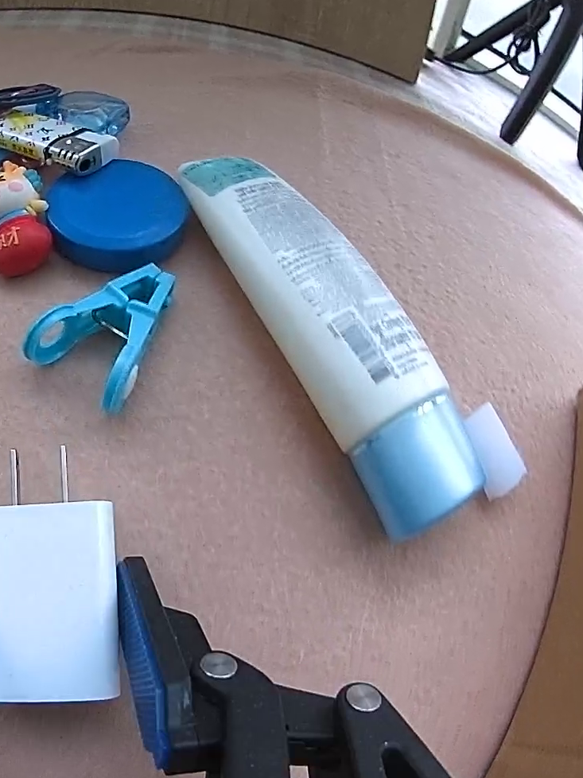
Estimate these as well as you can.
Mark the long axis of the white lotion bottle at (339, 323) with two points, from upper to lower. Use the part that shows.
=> (200, 149) and (442, 519)
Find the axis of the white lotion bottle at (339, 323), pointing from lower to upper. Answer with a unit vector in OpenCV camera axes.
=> (-0.48, -0.83, 0.28)
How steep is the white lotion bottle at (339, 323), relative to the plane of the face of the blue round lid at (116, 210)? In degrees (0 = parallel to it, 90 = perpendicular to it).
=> 4°.
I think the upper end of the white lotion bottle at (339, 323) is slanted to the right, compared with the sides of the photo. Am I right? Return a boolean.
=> False
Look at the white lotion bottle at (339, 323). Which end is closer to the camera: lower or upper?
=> The lower end.
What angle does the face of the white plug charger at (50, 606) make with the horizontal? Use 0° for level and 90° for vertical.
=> 5°.
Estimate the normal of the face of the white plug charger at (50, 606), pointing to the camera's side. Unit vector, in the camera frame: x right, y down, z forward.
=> (0.37, -0.34, -0.86)
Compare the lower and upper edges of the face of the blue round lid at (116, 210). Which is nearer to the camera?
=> The lower edge.
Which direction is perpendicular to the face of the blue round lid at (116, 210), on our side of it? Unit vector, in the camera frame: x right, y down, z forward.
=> (0.34, -0.41, -0.85)
